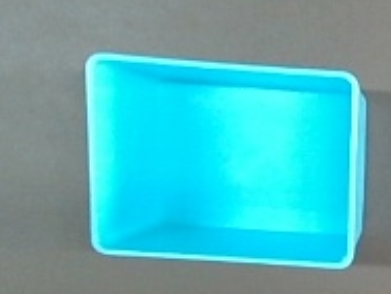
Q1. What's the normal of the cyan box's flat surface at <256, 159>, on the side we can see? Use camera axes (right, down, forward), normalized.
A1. x=-0.33, y=0.04, z=-0.94

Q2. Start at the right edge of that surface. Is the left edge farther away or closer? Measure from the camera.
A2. Farther away

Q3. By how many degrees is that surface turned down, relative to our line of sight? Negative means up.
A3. 3

